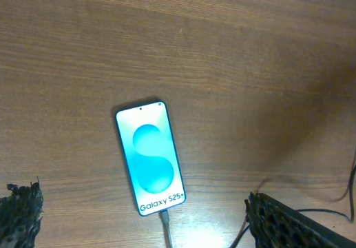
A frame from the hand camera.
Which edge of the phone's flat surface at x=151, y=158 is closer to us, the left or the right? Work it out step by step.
Normal (right, down, forward): x=0.35, y=0.06, z=-0.93
Result: Left.
